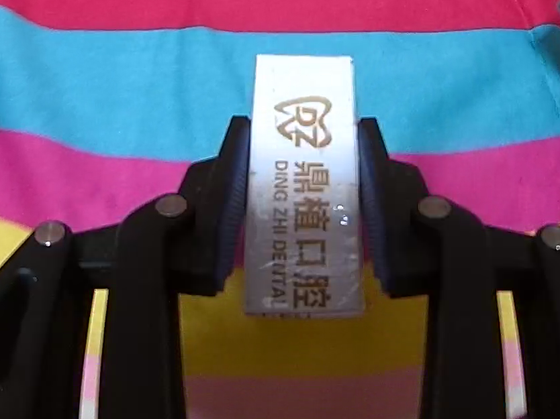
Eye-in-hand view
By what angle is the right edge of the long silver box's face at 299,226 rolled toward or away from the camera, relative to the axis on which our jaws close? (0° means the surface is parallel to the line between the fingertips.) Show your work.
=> Normal (right, down, forward): [-0.03, -0.14, -0.99]
Line between the fingertips: [1.00, 0.01, -0.04]
Result: 0°.
